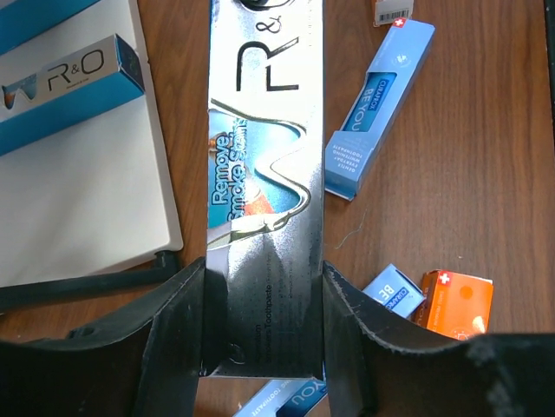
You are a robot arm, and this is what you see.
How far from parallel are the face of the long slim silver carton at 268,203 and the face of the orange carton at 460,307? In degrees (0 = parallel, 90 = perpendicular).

11 deg

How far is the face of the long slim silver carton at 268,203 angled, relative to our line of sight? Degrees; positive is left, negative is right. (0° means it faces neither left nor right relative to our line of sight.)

7

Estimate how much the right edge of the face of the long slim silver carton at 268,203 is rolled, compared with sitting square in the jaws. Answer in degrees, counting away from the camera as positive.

-5

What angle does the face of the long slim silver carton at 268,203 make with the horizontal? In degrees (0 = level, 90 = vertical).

11 deg

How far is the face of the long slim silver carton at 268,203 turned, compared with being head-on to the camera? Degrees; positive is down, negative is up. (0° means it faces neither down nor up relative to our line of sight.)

-10

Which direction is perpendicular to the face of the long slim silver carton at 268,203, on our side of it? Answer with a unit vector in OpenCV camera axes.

(-0.09, -0.16, -0.98)

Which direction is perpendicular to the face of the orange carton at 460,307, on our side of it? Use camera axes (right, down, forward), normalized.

(-0.23, -0.28, -0.93)

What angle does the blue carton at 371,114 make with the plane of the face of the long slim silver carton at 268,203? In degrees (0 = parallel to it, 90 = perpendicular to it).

4 deg

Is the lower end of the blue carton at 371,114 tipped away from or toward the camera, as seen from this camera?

toward

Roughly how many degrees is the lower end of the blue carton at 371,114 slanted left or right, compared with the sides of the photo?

left by 27 deg

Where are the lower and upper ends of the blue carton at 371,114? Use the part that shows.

332,193 and 418,20

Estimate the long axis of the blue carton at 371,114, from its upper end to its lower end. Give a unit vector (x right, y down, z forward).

(-0.46, 0.87, -0.17)

